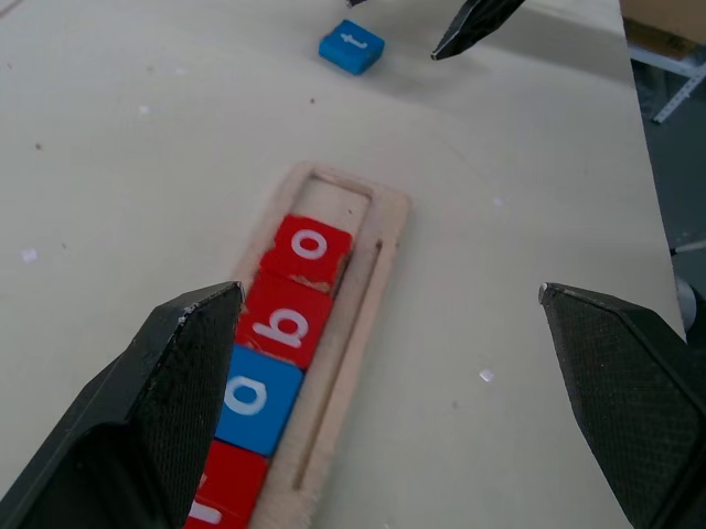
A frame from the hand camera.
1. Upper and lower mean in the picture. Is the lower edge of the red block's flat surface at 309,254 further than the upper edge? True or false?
false
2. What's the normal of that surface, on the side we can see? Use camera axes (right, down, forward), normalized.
[0.15, -0.49, -0.86]
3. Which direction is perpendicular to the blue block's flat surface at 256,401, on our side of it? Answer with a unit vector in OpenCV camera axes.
[0.21, -0.51, -0.83]
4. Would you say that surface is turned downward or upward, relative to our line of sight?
up
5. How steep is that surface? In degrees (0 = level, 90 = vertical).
2°
